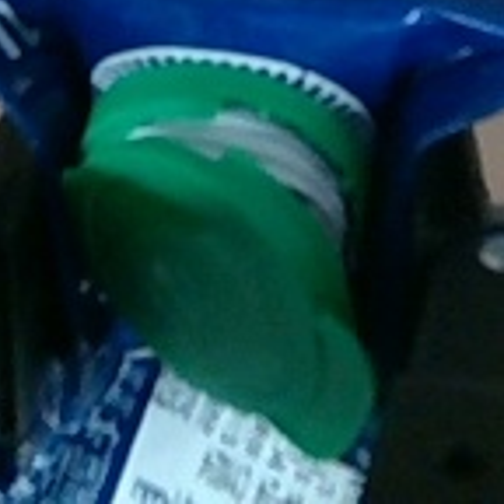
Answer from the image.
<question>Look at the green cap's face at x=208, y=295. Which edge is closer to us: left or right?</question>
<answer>right</answer>
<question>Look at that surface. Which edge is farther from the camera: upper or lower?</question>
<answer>lower</answer>
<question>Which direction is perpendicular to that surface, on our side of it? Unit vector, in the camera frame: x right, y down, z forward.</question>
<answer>x=-0.49, y=0.66, z=-0.57</answer>
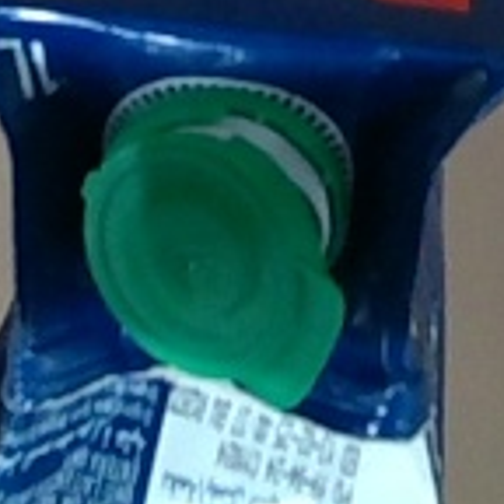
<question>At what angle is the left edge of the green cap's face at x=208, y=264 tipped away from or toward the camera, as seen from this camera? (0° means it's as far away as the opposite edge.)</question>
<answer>away by 15 degrees</answer>
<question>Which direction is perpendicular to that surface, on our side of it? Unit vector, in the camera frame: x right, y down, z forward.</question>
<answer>x=-0.19, y=0.50, z=-0.84</answer>
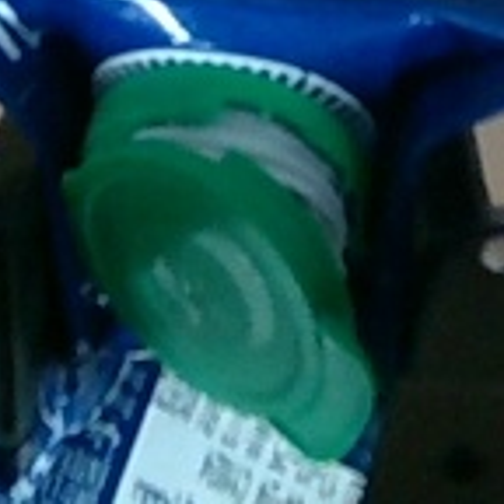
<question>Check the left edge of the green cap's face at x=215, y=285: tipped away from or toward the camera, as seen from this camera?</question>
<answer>away</answer>
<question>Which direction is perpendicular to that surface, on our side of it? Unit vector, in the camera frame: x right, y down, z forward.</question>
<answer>x=-0.41, y=0.64, z=-0.65</answer>
